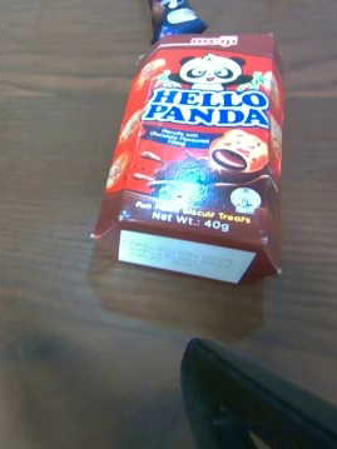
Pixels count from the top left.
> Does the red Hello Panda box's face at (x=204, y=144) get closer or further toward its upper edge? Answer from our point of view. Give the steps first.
Normal (right, down, forward): x=0.10, y=-0.56, z=-0.82
Result: Further.
